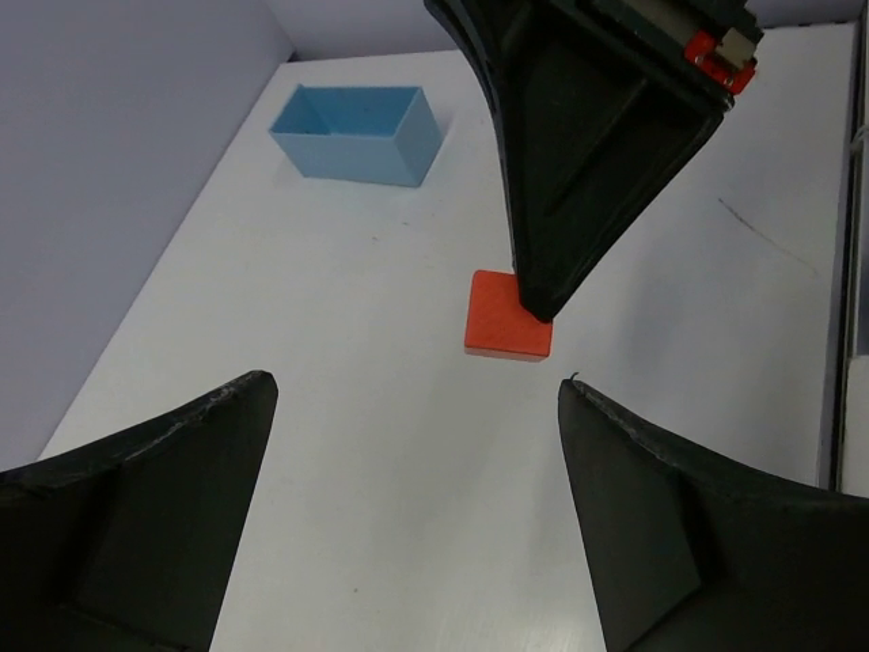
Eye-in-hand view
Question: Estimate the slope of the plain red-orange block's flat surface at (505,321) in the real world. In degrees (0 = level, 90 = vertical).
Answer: 24°

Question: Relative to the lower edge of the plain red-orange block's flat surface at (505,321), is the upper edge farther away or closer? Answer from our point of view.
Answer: Farther away

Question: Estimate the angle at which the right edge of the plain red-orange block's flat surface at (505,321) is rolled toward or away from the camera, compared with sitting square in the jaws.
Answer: Toward the camera by 3°

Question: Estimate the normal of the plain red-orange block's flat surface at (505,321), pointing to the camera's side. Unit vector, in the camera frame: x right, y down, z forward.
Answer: (-0.06, -0.16, -0.99)

